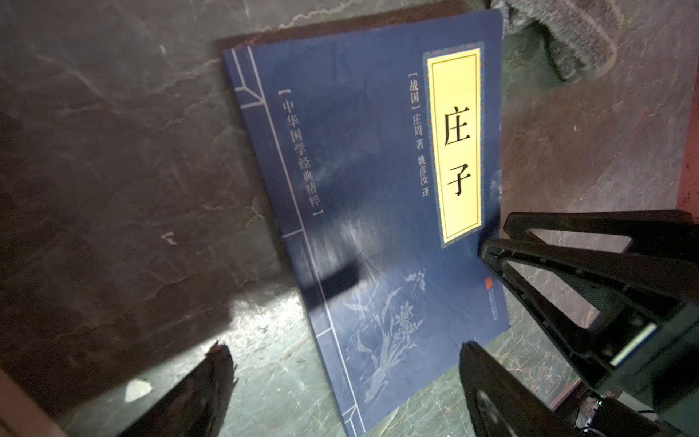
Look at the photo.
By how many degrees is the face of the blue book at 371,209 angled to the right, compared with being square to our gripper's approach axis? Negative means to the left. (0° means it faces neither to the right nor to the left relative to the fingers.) 25
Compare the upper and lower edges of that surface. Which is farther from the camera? lower
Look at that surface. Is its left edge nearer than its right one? yep
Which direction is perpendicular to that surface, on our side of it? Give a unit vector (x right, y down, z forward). [0.41, 0.17, -0.90]
